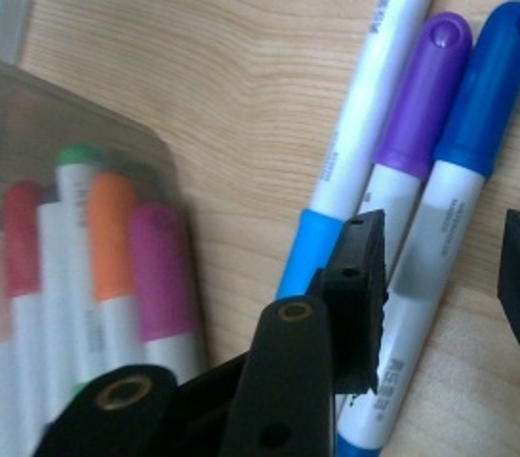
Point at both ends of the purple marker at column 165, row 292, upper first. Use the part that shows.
column 153, row 203 and column 177, row 383
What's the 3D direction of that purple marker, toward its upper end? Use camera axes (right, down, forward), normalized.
[-0.16, -0.96, 0.23]
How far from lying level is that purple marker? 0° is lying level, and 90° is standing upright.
0 degrees
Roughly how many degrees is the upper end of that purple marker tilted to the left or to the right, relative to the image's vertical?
left by 7 degrees
